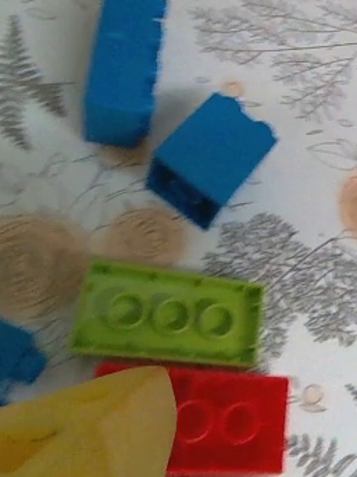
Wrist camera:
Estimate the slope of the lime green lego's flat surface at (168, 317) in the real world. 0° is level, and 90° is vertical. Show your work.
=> Normal (right, down, forward): (0.14, -0.31, -0.94)
Up: (0.13, -0.29, -0.95)
Result: 1 deg
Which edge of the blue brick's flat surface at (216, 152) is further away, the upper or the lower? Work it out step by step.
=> Normal (right, down, forward): (0.14, -0.29, -0.95)
Result: upper
